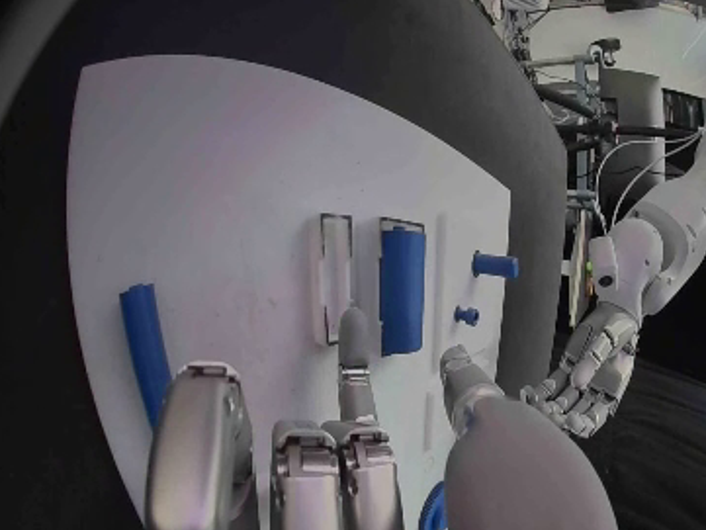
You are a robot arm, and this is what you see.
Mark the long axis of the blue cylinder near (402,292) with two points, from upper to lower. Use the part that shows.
(404,227) and (401,355)
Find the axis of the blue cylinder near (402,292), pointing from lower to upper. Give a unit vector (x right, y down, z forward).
x=-0.02, y=-1.00, z=-0.06
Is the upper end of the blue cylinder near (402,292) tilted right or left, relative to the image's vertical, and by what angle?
1° right
